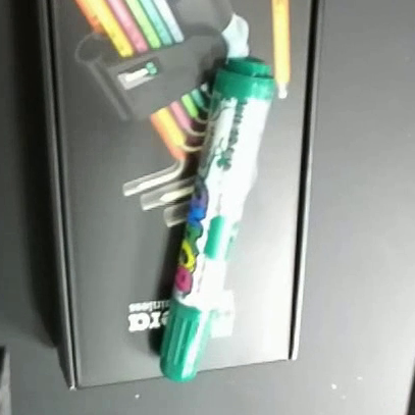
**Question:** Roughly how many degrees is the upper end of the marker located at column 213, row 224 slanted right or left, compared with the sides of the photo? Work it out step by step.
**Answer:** Ends: upper column 252, row 58; lower column 176, row 380
Result: 13 degrees right.

